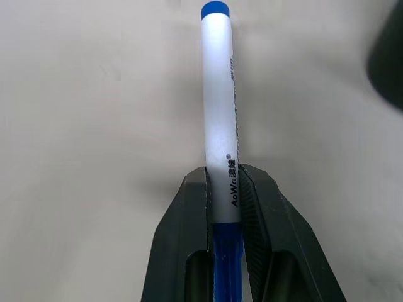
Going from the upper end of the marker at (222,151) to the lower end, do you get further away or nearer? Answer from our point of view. Nearer.
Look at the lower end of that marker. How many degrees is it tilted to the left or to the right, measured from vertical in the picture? 3° right.
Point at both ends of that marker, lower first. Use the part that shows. (231,301) and (213,1)
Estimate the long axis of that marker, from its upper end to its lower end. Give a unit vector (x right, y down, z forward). (0.04, 0.97, -0.26)
